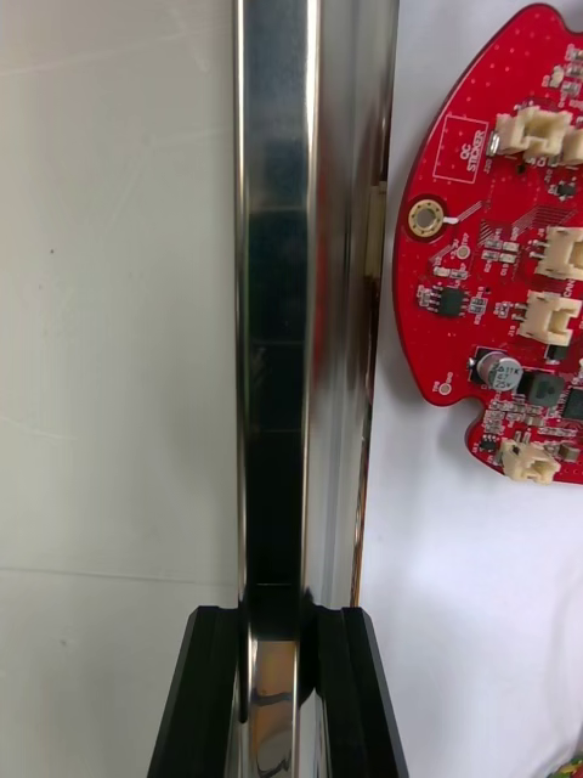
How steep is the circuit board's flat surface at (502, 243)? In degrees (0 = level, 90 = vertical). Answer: 7 degrees
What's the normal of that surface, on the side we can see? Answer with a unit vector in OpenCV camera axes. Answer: [-0.01, 0.33, -0.95]
